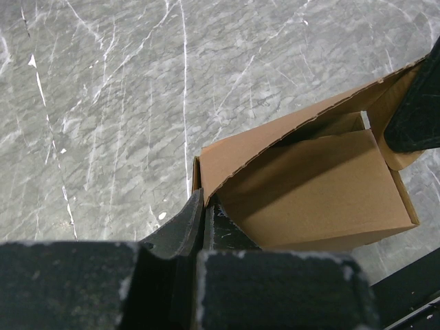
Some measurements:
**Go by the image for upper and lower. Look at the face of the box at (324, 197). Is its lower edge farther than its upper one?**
no

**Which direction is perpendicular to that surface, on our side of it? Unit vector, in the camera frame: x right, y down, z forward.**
[-0.10, -0.32, -0.94]

